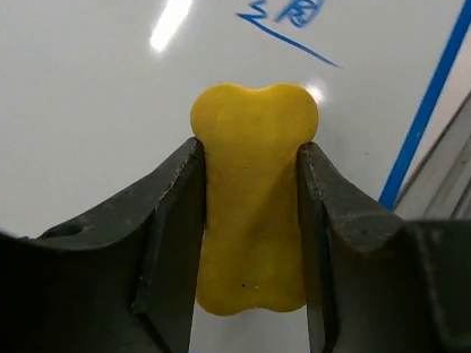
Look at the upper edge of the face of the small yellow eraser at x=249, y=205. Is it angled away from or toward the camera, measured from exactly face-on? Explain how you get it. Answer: Normal (right, down, forward): [-0.04, 0.16, -0.99]
Result: Toward
